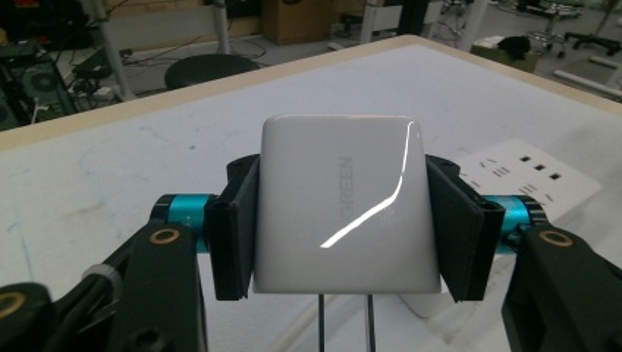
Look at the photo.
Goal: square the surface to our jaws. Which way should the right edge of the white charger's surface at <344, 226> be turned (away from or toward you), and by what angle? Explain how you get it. Normal (right, down, forward): [0.00, -0.29, -0.96]
Line between the fingertips: [1.00, 0.00, 0.00]
Result: 0 degrees
